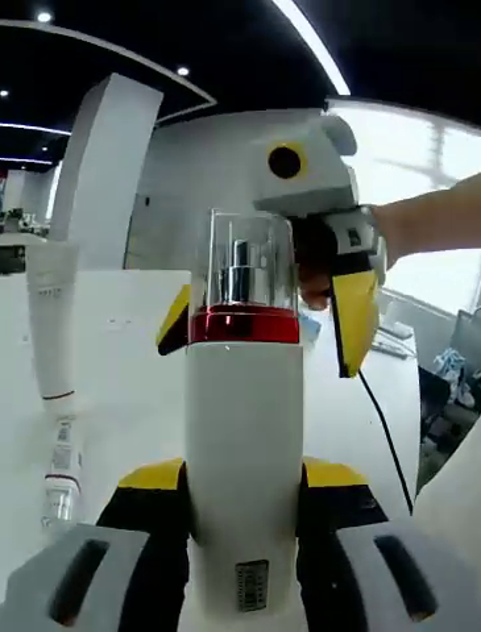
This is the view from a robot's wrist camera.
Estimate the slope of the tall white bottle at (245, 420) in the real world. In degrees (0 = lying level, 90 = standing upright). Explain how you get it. Ends: lower (241, 622); upper (246, 212)
Axis, upper to lower (right, down, forward): x=-0.01, y=0.98, z=-0.19
Up: x=0.22, y=-0.94, z=-0.26
Result: 61°
